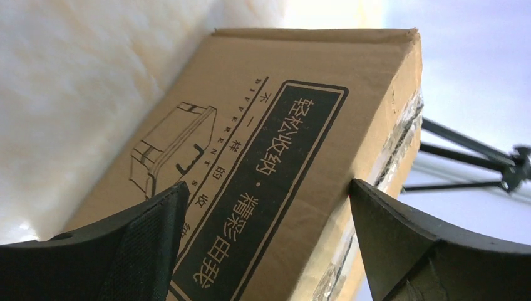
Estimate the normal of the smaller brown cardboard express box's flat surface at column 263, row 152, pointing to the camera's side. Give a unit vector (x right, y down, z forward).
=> (-0.43, -0.46, -0.78)
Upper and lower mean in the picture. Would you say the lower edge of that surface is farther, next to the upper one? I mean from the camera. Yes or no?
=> no
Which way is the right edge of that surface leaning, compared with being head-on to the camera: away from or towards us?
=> towards
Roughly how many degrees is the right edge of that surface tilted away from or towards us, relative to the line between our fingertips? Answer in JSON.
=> {"direction": "towards", "degrees": 25}
